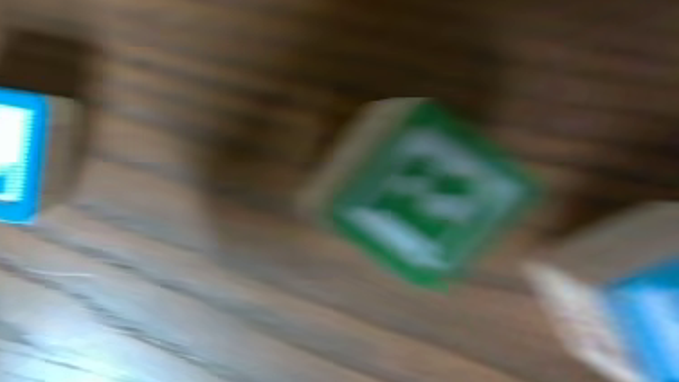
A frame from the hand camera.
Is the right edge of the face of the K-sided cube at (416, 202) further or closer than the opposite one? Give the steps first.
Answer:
Normal (right, down, forward): [0.16, 0.08, -0.98]
Result: further
